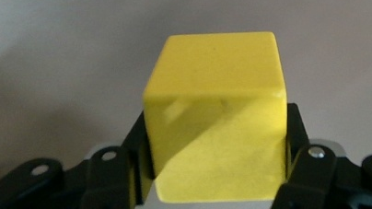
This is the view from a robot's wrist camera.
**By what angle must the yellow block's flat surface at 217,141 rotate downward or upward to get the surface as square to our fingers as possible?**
turn it 10 degrees up

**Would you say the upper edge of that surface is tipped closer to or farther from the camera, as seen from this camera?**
closer

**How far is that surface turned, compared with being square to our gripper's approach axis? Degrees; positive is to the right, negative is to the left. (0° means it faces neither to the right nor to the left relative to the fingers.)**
-1

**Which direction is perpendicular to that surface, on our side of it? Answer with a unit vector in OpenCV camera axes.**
(-0.15, 0.57, -0.81)

